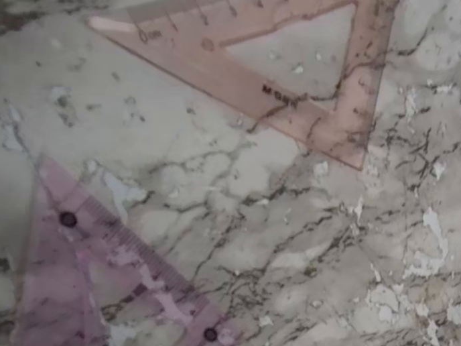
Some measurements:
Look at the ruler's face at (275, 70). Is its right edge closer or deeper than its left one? Deeper
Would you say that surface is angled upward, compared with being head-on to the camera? Yep
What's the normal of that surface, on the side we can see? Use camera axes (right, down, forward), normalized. [0.13, -0.36, -0.93]
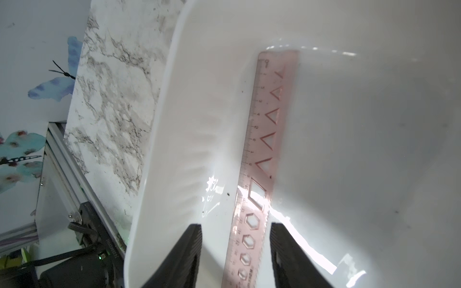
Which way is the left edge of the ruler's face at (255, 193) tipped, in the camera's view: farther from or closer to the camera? Farther
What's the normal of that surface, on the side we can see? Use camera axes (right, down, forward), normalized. [-0.47, 0.06, -0.88]
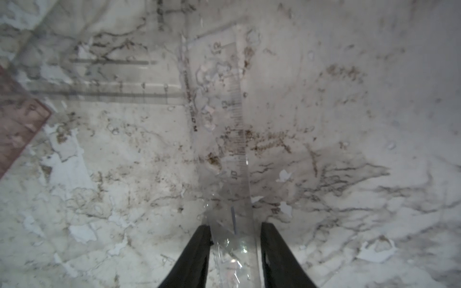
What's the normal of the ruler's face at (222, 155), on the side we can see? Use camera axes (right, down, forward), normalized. [0.02, 0.26, -0.97]
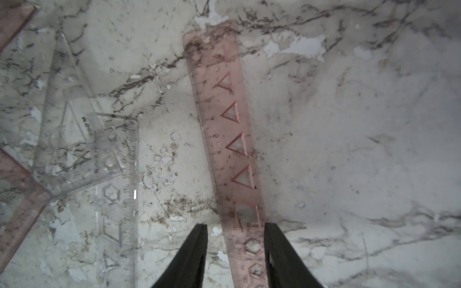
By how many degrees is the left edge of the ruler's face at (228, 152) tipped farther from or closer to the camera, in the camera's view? 5° farther
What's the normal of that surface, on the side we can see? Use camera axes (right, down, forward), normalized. [-0.07, 0.19, -0.98]
